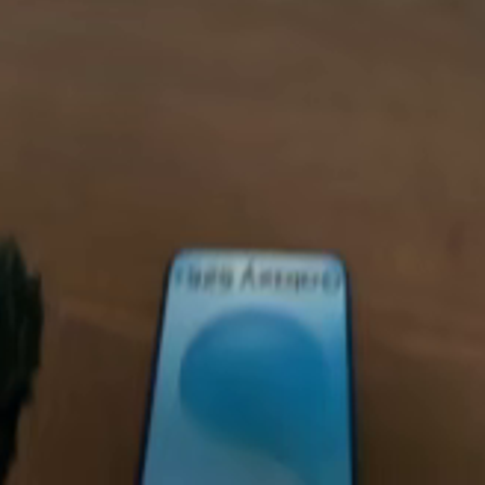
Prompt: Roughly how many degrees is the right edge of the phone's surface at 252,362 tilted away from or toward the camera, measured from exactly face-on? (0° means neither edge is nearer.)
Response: away by 5°

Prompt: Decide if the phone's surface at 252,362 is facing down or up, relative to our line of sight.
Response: up

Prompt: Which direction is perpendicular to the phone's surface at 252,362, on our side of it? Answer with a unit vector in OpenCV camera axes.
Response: x=0.08, y=-0.60, z=-0.80

